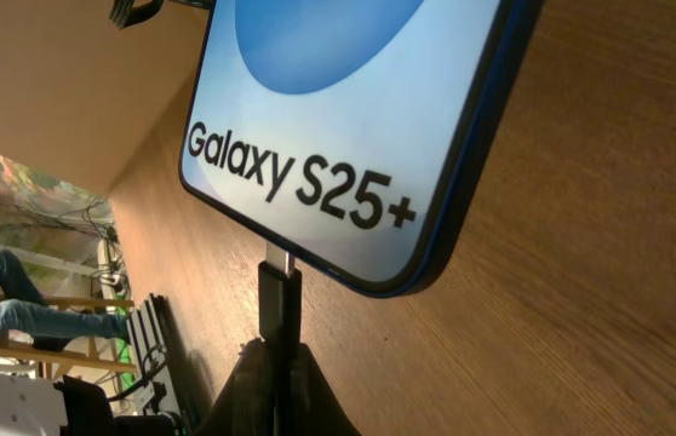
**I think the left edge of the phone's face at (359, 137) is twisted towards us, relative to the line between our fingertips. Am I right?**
no

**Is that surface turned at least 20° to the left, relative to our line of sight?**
yes

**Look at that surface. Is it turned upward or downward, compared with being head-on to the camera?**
up

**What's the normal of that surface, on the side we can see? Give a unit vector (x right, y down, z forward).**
x=-0.60, y=-0.09, z=-0.79

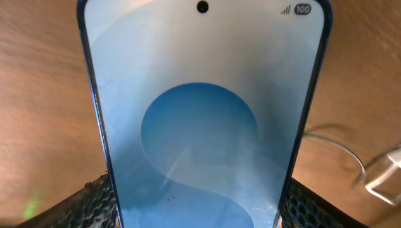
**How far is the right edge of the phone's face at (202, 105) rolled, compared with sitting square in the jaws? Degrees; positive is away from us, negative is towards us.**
-2

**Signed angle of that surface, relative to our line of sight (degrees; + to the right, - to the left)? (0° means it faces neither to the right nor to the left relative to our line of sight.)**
-2

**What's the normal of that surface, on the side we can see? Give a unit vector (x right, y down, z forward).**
x=-0.04, y=0.37, z=-0.93

